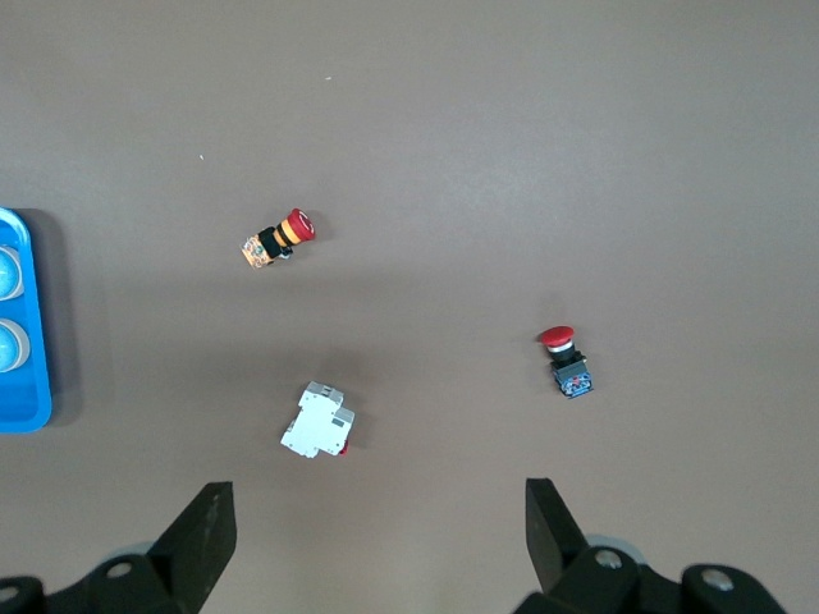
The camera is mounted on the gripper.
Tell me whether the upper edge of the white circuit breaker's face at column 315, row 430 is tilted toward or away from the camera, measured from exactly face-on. toward the camera
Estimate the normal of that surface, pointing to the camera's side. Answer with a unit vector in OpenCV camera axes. (-0.02, 0.12, -0.99)
